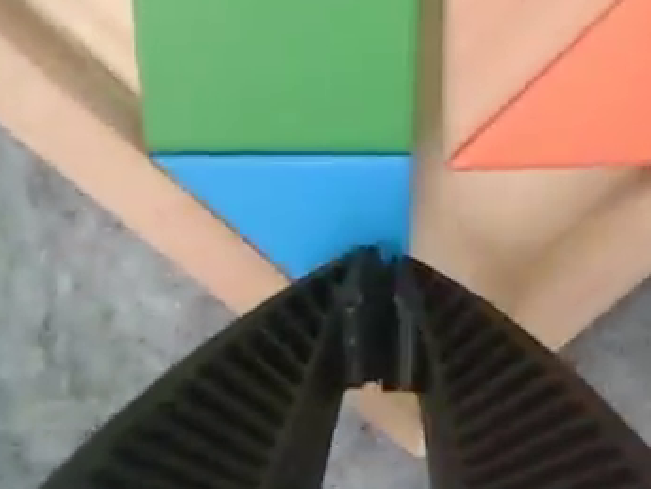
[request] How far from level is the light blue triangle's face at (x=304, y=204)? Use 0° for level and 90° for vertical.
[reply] 4 deg.
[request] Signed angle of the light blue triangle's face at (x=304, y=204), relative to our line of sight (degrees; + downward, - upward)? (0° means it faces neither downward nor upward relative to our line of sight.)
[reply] 27
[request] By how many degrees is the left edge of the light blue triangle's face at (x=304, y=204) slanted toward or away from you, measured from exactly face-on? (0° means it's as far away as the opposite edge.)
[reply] Away by 3 deg.
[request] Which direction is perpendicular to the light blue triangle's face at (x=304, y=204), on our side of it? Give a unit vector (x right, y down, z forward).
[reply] x=-0.02, y=0.49, z=-0.87
